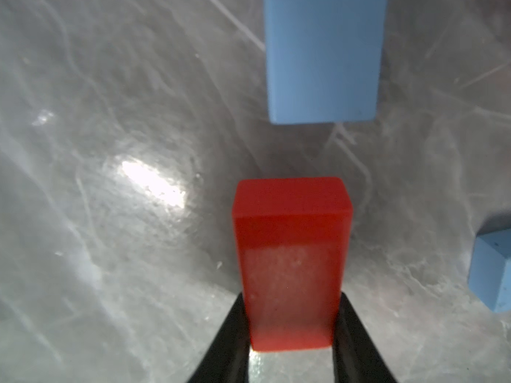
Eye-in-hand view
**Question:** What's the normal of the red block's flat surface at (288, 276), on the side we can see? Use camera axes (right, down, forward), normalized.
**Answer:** x=-0.08, y=0.53, z=-0.85

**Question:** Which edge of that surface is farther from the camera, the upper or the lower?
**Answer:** Lower

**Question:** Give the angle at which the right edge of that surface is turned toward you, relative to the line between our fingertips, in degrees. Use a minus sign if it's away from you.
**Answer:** -4

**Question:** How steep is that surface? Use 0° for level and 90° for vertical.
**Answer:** 7°

